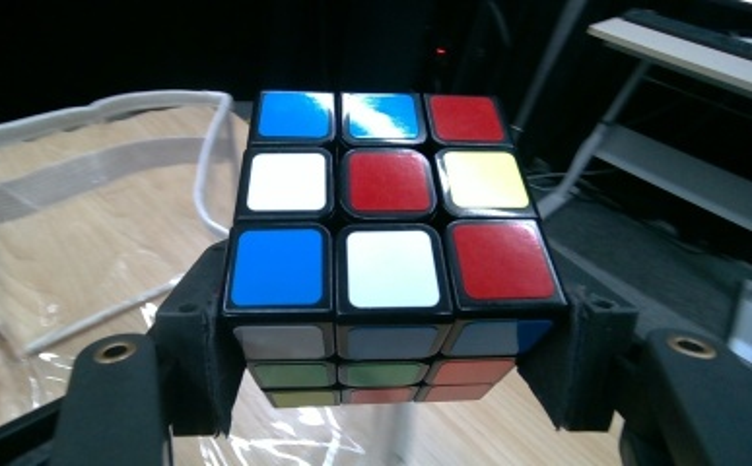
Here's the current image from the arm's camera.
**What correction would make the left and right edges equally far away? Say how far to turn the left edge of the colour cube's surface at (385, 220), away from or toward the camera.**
Turn it 8° away from the camera.

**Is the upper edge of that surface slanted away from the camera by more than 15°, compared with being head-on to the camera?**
Yes.

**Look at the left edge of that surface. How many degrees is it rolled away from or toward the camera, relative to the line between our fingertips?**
1° toward.

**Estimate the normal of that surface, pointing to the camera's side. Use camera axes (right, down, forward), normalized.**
(0.10, -0.53, -0.84)

